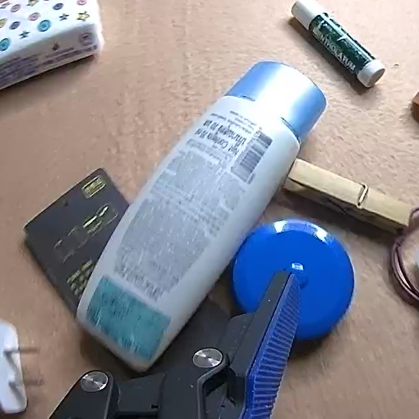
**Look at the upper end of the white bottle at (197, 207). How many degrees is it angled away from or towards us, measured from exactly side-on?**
15° away.

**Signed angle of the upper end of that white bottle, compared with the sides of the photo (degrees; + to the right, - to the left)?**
34

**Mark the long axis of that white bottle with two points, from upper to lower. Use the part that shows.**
(300, 71) and (108, 350)

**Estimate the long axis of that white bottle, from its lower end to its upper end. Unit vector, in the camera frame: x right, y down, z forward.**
x=0.56, y=-0.80, z=0.22

